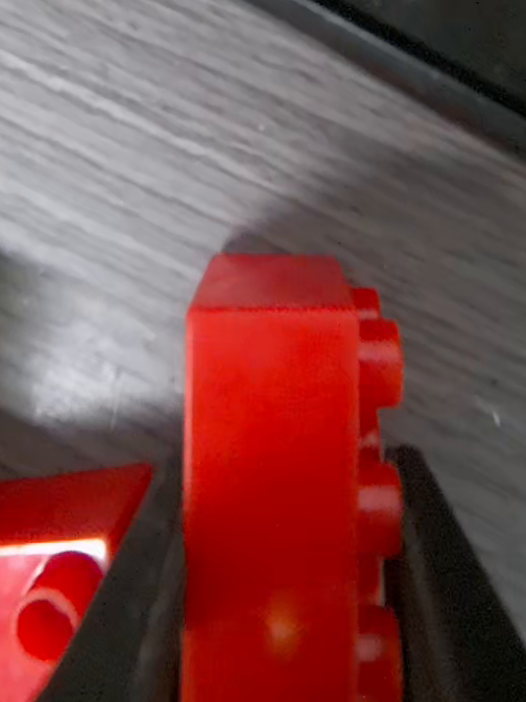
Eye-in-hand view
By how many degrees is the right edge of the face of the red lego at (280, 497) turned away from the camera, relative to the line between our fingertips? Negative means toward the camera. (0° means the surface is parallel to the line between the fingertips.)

0

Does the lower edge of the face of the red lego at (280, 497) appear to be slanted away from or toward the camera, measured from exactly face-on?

away

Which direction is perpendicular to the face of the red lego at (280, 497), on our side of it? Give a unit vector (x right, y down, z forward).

[-0.03, 0.28, -0.96]

